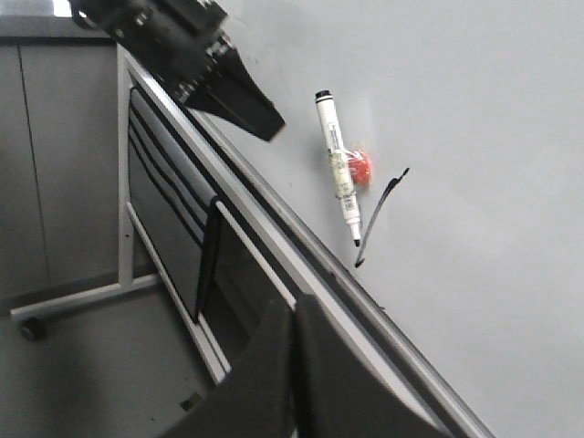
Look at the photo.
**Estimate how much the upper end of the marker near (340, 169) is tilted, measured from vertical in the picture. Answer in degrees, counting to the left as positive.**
13

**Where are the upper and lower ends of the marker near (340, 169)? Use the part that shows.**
(322, 91) and (358, 246)

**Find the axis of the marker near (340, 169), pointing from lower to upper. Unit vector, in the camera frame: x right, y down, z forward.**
x=-0.24, y=-0.97, z=-0.10

